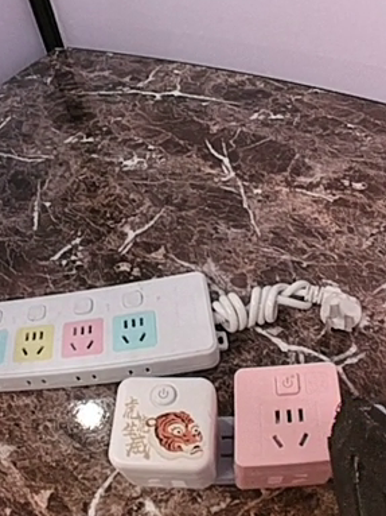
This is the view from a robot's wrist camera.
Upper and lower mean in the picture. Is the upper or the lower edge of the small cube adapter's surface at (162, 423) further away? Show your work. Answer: Normal (right, down, forward): x=-0.10, y=-0.64, z=-0.76
Result: upper
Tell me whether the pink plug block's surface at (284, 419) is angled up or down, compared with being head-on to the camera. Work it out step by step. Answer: Normal (right, down, forward): x=-0.10, y=-0.65, z=-0.75
Result: up
